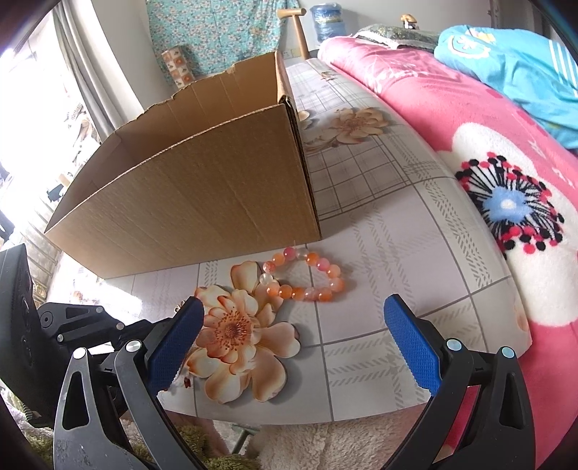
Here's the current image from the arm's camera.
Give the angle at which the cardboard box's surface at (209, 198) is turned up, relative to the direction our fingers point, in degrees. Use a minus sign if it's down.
-43
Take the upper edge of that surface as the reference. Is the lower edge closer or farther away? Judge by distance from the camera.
Farther away.
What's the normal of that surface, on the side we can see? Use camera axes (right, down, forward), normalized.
(0.08, 0.83, -0.55)
